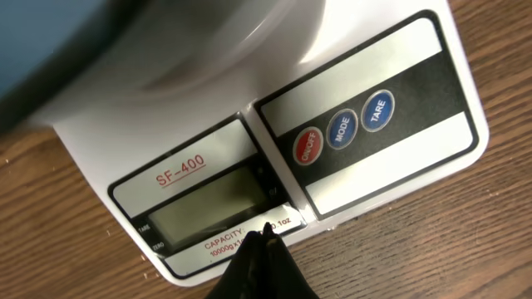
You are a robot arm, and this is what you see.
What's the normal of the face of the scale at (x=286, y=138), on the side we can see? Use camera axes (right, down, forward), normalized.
[-0.05, 0.30, -0.95]
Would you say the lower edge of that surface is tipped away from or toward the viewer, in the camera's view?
away
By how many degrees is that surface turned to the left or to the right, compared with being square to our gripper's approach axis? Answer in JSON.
{"direction": "left", "degrees": 3}
